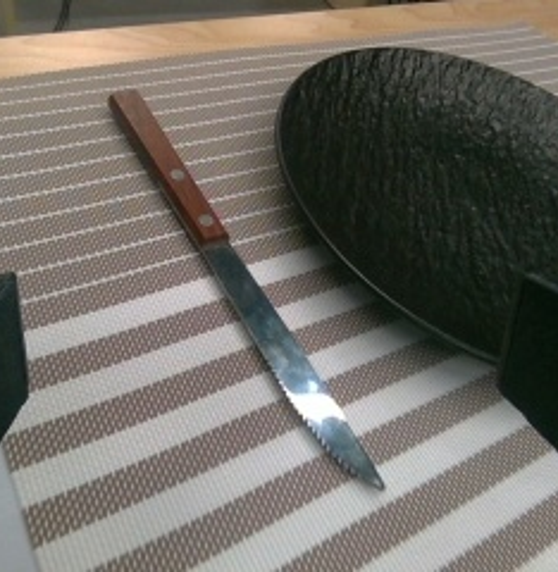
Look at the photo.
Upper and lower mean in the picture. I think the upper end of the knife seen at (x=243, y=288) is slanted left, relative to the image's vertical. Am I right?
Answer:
Yes.
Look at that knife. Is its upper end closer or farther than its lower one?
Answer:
Farther.
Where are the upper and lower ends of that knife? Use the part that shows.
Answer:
(x=118, y=90) and (x=371, y=493)
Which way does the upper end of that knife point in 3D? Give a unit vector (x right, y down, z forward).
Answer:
x=-0.52, y=-0.79, z=0.32
